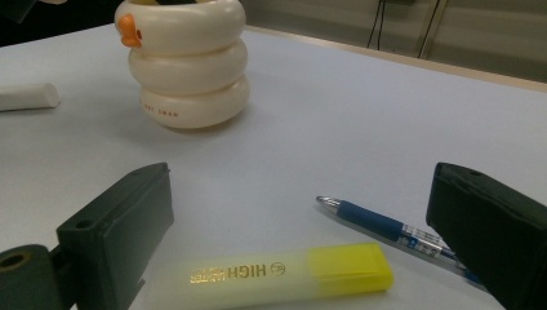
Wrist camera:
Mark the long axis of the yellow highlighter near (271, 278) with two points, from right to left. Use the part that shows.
(391, 270) and (147, 285)
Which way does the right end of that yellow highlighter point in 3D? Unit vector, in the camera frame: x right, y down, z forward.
x=1.00, y=-0.03, z=0.08
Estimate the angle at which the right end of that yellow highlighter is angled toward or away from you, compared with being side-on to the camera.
4° away
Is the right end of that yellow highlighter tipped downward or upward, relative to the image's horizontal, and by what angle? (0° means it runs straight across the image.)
3° up
